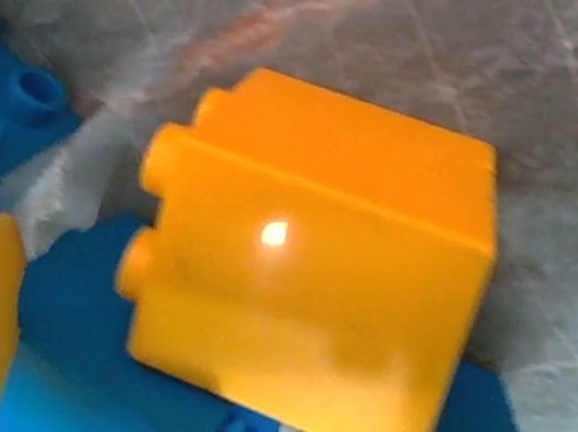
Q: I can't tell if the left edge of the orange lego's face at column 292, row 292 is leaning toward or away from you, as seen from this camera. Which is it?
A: Away from me.
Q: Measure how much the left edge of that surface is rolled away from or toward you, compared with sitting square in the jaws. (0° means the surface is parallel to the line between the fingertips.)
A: 11° away from me.
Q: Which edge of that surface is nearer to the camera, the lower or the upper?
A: The upper edge.
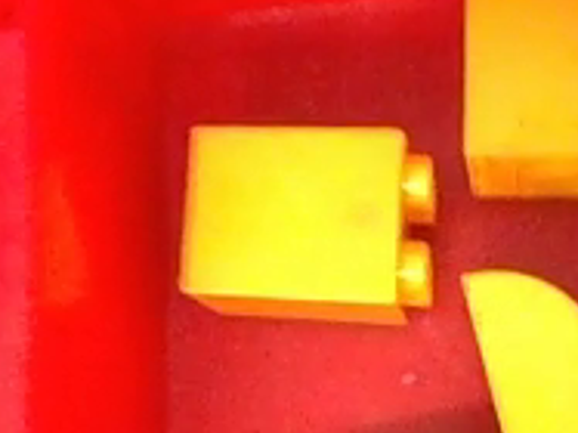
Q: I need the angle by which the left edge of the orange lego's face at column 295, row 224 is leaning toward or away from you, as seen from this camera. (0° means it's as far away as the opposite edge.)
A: 8° away from me.
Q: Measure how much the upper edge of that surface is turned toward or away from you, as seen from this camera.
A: 9° away from me.
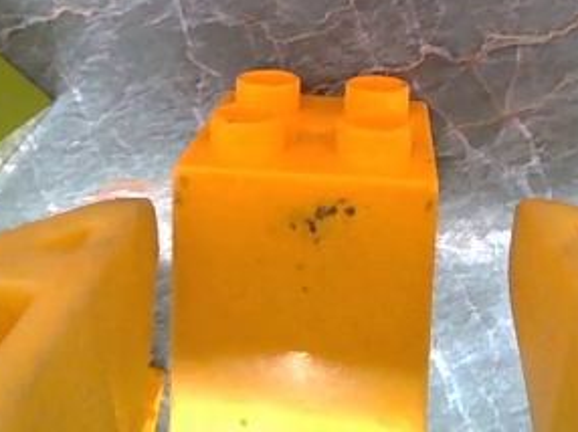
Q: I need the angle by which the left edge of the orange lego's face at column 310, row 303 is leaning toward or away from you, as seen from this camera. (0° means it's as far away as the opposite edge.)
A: 4° away from me.
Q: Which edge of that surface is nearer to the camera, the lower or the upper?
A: The upper edge.
